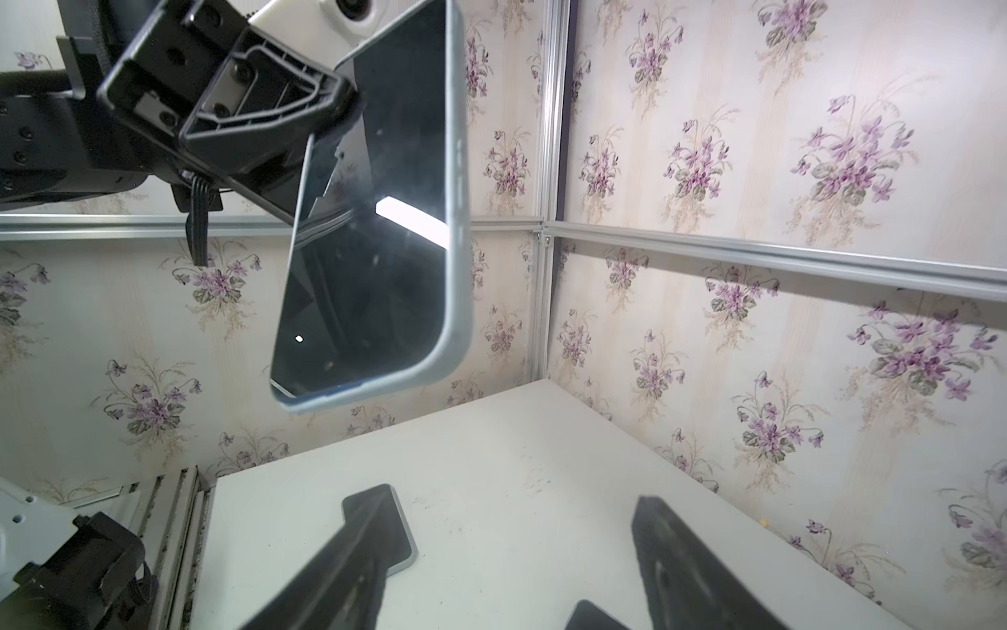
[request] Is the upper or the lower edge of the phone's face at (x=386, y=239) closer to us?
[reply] Lower.
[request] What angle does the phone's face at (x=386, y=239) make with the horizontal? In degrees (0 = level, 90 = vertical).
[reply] 59 deg.
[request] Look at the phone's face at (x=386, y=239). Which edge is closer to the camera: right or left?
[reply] Right.
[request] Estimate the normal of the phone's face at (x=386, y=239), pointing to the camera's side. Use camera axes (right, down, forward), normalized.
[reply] [-0.48, -0.31, -0.82]
